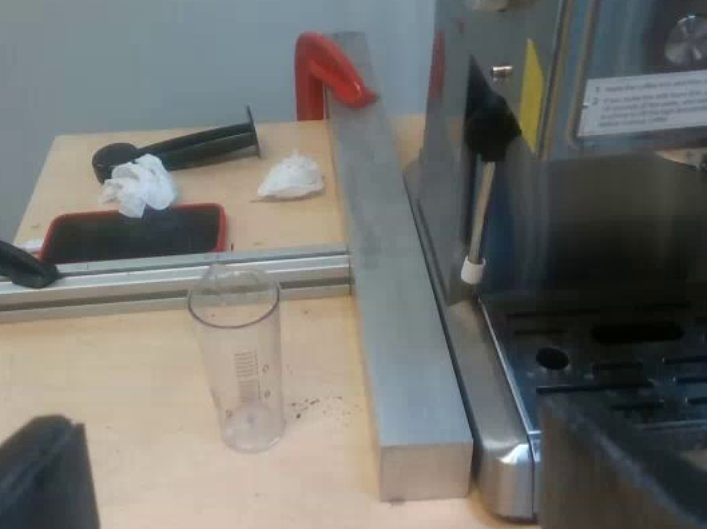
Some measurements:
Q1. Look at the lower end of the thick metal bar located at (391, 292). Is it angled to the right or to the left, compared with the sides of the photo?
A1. to the right

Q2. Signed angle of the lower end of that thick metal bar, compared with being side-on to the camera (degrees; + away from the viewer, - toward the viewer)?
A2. -53

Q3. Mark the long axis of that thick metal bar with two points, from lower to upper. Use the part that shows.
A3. (435, 499) and (350, 89)

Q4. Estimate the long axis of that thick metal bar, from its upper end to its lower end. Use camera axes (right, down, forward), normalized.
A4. (0.10, 0.62, -0.78)

